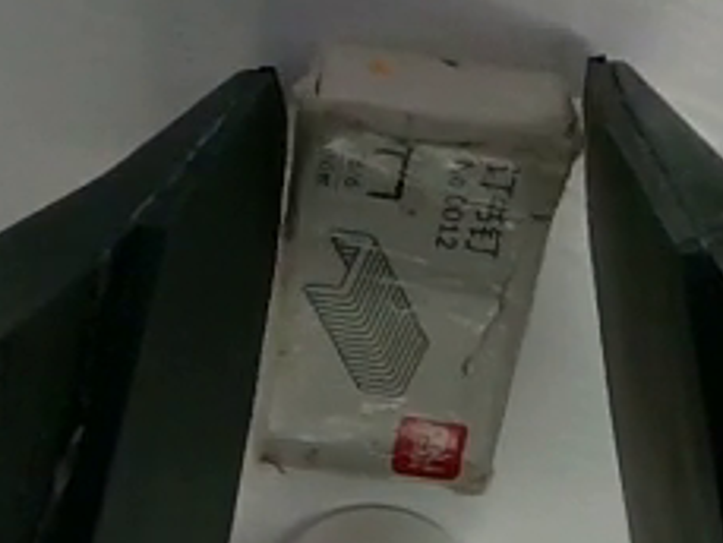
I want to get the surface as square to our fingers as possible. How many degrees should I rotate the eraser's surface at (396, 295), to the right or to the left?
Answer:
turn it to the left by 1°
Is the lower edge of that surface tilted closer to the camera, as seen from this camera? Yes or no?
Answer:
no
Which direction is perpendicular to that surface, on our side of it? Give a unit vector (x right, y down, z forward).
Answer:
x=-0.06, y=0.58, z=-0.81
